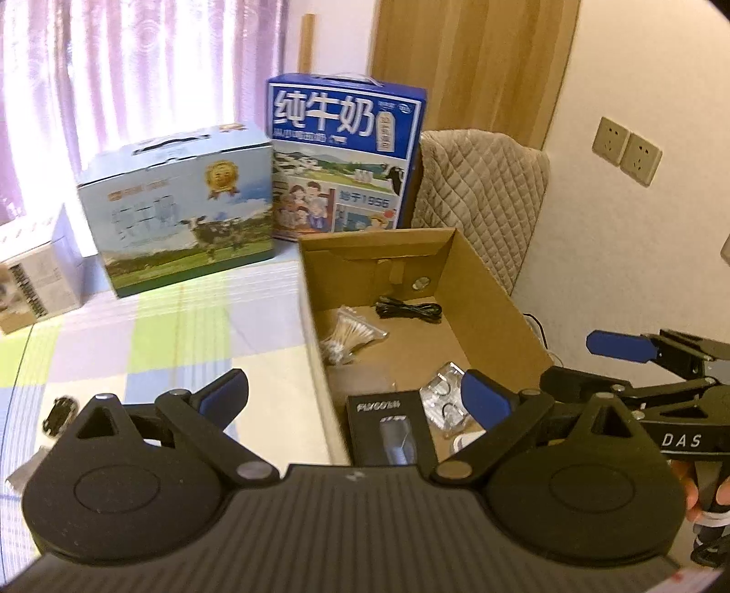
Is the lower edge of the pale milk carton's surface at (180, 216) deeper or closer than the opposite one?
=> deeper
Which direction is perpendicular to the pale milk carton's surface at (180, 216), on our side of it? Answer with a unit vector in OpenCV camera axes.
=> (0.48, 0.66, -0.58)
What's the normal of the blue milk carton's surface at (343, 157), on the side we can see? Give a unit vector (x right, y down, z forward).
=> (-0.18, 0.66, -0.73)
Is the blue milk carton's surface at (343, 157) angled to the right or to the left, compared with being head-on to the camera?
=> left
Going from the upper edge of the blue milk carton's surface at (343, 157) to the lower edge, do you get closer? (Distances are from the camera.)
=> nope
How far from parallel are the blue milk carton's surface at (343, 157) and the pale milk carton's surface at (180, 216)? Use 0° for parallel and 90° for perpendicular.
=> 40 degrees
